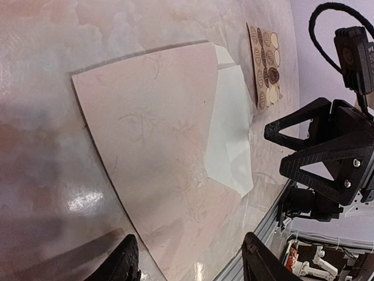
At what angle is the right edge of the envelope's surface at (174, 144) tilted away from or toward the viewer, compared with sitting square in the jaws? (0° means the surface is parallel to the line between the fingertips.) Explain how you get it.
Normal (right, down, forward): [0.78, 0.08, -0.62]
Line between the fingertips: [1.00, -0.02, -0.01]
Result: 52 degrees away
